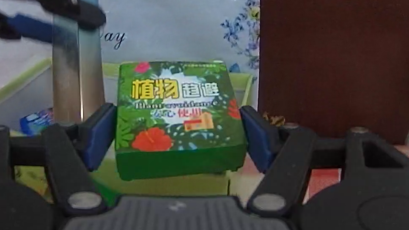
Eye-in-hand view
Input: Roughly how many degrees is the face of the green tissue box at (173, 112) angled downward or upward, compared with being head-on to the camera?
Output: upward by 41°
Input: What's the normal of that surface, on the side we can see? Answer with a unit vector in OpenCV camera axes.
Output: (0.03, -0.65, -0.76)
